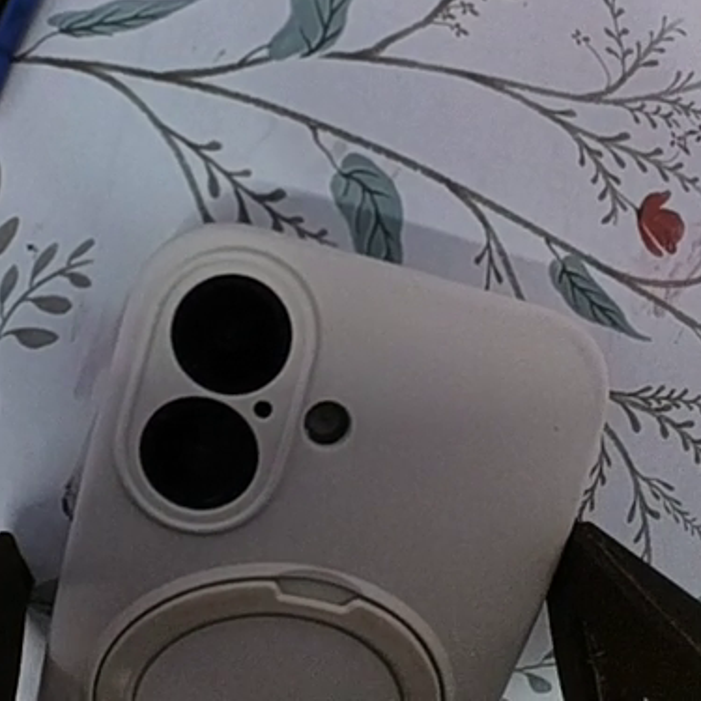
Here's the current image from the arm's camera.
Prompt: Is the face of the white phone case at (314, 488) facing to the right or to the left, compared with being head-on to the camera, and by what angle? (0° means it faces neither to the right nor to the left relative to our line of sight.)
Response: Right by 3 deg.

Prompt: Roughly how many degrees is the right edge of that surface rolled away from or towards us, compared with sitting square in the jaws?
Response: 0 deg.

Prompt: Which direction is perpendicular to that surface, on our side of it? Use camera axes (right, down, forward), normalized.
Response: (0.11, 0.04, -0.99)

